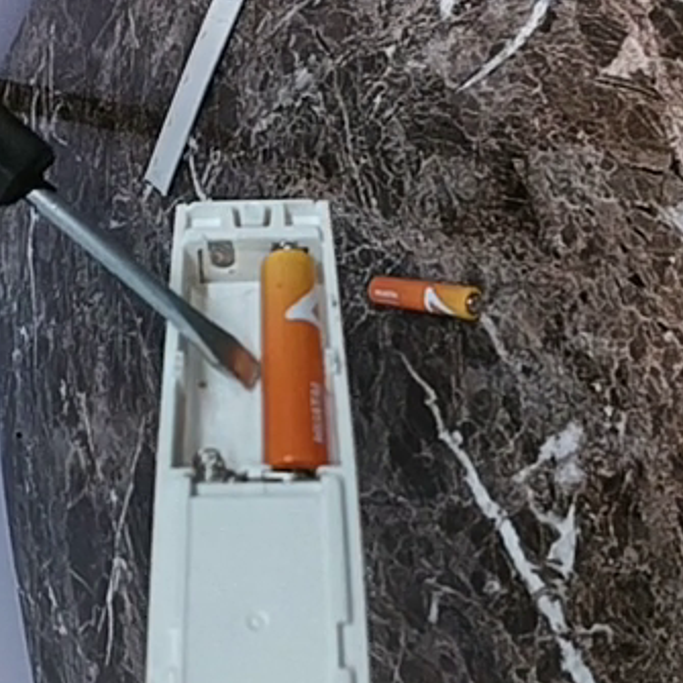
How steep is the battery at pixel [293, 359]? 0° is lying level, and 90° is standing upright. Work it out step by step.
Ends: upper [291, 247]; lower [294, 472]
Axis, lower to upper (right, down, forward): x=-0.04, y=-0.82, z=0.58
Up: x=-0.72, y=-0.09, z=-0.69
Result: 17°.
